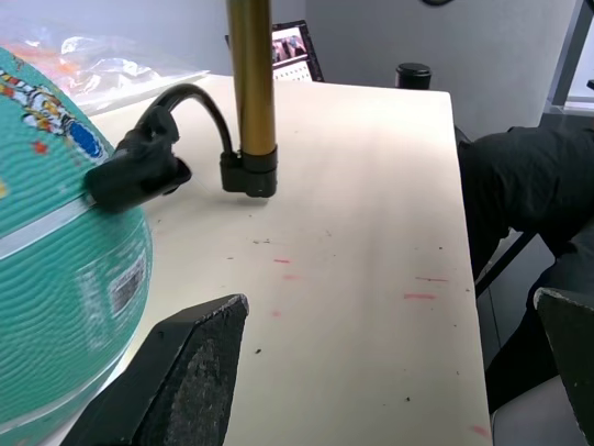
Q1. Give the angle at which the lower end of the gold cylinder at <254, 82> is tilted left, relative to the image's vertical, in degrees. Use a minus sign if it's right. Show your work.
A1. Ends: lower <260, 155>; upper <247, 0>
Result: -5

